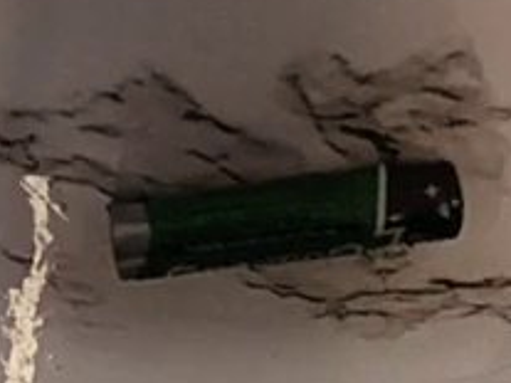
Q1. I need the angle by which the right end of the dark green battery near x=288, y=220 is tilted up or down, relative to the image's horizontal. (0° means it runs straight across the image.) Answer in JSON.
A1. {"direction": "up", "degrees": 7}

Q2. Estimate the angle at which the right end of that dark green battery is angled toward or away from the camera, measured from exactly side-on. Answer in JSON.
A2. {"direction": "away", "degrees": 4}

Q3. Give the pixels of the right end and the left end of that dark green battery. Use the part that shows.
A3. x=465, y=194 and x=111, y=240

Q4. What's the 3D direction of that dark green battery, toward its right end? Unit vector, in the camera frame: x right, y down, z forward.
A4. x=0.99, y=-0.12, z=0.04

